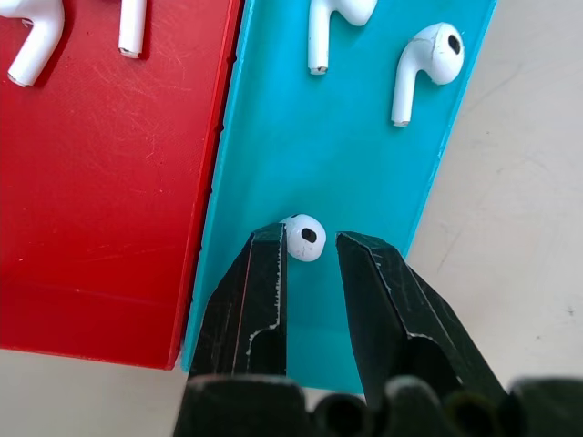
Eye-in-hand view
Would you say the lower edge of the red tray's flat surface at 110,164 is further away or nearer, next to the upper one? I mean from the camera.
further away

